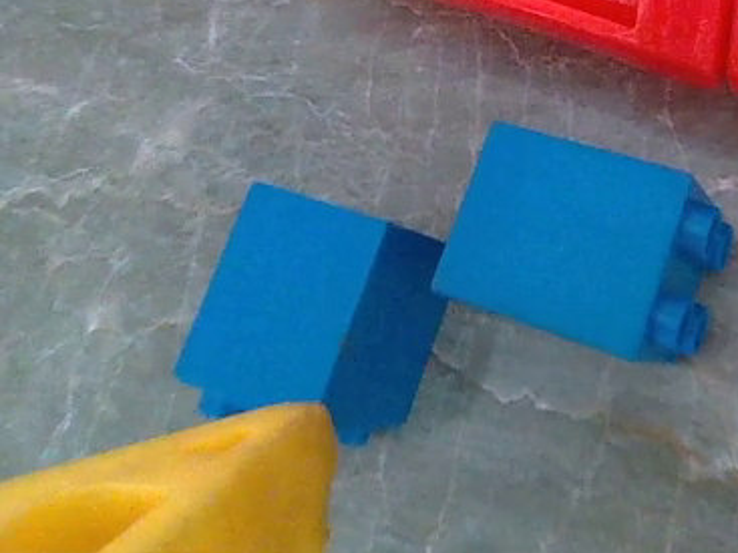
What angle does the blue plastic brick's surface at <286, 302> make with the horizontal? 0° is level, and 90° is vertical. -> 0 degrees
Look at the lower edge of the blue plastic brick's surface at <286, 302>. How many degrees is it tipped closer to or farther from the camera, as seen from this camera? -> 8 degrees closer
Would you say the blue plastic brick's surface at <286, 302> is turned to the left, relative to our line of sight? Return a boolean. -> true
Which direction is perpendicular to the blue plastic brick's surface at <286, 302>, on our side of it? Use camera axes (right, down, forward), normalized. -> (-0.54, -0.13, -0.83)
